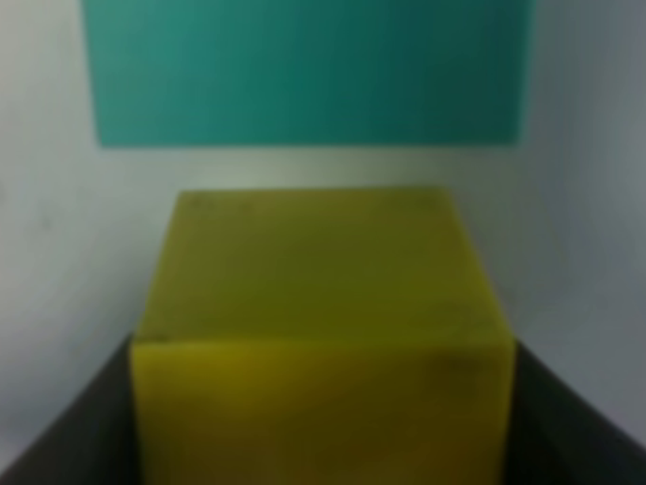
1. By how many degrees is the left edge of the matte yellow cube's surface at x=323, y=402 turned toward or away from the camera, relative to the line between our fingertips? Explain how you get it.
Normal (right, down, forward): x=0.04, y=0.40, z=-0.92
Line between the fingertips: x=1.00, y=0.00, z=0.09
Result: away by 3°
